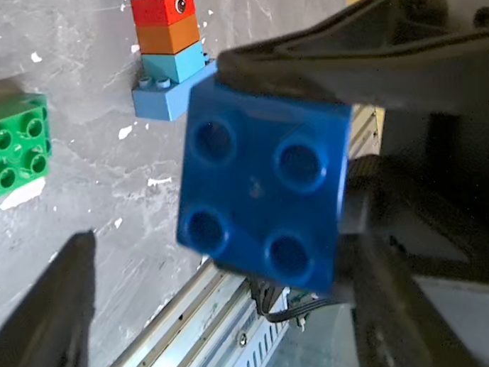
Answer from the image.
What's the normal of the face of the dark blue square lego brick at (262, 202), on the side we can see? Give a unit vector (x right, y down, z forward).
x=-0.06, y=0.37, z=-0.93
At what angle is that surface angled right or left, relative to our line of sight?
Left by 2°.
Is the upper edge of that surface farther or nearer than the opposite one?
Nearer.
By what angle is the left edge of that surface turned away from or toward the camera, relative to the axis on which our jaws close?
Away from the camera by 7°.
